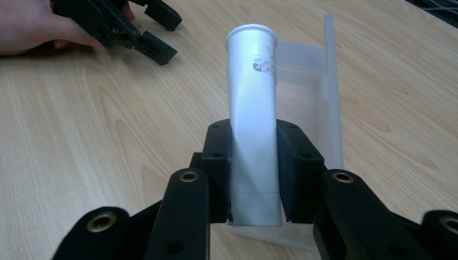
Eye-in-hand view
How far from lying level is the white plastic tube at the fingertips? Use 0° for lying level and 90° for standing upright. 14 degrees.
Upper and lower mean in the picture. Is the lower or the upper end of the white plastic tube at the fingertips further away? The upper end.
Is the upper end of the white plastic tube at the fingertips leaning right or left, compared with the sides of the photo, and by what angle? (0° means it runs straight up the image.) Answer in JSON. {"direction": "left", "degrees": 3}
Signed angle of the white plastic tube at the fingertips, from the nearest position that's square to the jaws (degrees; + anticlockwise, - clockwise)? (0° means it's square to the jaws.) 1
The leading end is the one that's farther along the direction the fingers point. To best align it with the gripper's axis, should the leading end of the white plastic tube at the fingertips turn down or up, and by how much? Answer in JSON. {"turn": "down", "degrees": 53}
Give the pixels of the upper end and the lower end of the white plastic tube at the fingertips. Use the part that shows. (248, 24) and (258, 225)
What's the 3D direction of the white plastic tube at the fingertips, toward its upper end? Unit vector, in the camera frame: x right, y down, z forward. (-0.01, -0.95, 0.32)
